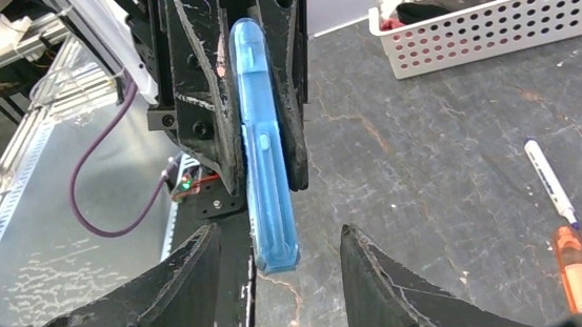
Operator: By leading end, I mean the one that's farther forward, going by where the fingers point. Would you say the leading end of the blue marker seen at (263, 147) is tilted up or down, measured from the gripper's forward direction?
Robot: Up.
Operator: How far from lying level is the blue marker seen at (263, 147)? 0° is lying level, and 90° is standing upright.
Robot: 28 degrees.
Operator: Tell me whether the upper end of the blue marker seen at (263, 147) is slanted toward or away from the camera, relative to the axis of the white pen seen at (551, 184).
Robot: Toward the camera.
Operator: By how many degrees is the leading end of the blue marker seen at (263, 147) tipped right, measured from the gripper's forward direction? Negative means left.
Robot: -9
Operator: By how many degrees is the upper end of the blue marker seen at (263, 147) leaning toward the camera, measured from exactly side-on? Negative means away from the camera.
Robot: -20
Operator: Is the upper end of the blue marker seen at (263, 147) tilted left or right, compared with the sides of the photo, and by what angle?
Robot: 8 degrees left.
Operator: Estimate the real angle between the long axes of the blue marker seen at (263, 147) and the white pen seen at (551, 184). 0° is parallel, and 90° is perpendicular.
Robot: 28 degrees.
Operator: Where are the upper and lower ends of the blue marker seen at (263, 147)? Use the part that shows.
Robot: (244, 18) and (281, 271)
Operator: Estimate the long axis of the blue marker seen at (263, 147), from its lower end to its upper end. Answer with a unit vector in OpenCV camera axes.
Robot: [-0.15, -0.95, 0.27]
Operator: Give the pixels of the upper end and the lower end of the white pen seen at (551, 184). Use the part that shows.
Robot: (528, 140) and (576, 230)
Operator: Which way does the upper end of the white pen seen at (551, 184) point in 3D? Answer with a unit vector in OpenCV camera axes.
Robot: [-0.04, -0.73, 0.68]
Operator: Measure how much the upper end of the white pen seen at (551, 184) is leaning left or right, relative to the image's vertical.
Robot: 28 degrees left.
